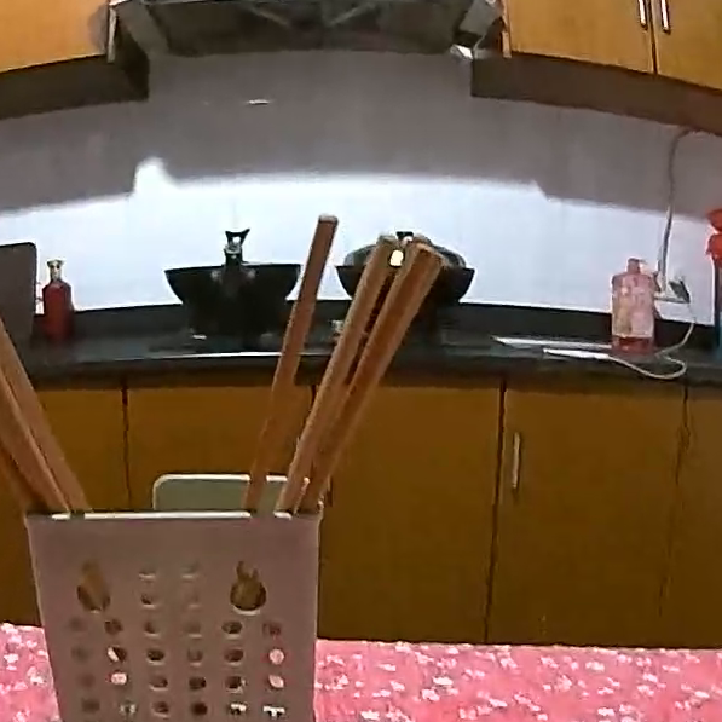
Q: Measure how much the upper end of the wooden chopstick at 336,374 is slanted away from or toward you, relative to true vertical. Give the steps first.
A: Ends: upper 392,237; lower 282,512
Axis, lower to upper (right, down, forward): [0.36, -0.88, -0.32]
Up: [0.02, -1.00, -0.06]
Result: Toward me by 17°
